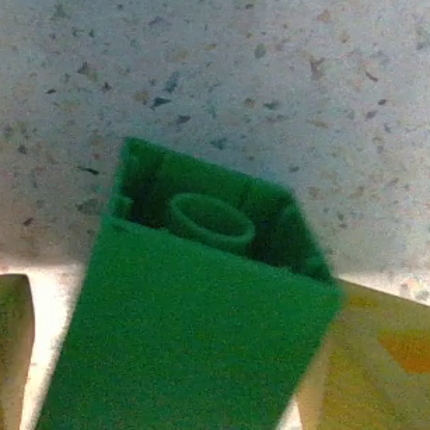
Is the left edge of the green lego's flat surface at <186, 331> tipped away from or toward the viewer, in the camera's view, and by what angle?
Toward by 5 deg
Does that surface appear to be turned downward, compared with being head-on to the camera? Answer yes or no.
Yes
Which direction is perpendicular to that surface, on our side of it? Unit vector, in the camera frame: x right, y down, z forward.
[0.12, 0.44, -0.89]
